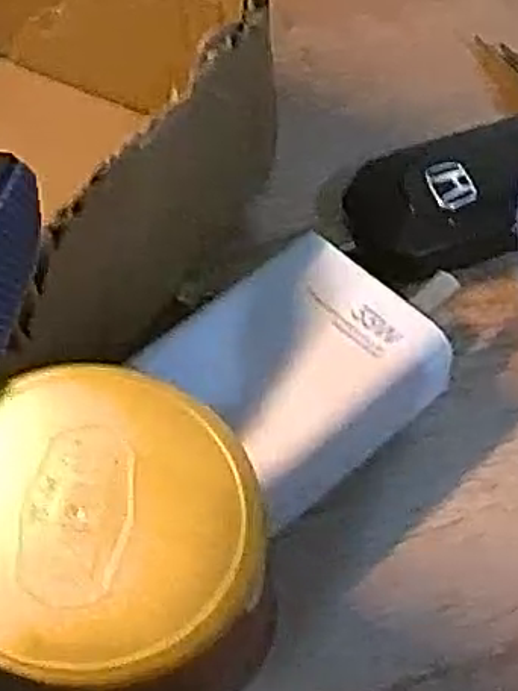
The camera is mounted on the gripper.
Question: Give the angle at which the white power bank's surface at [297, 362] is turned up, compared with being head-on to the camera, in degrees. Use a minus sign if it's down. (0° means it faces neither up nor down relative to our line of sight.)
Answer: 29

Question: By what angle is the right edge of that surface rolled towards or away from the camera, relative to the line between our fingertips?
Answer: Towards by 4°

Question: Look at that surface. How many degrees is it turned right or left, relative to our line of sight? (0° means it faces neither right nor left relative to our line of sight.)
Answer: Left by 3°

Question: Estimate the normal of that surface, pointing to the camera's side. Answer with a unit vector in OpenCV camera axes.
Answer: x=-0.07, y=-0.50, z=-0.86

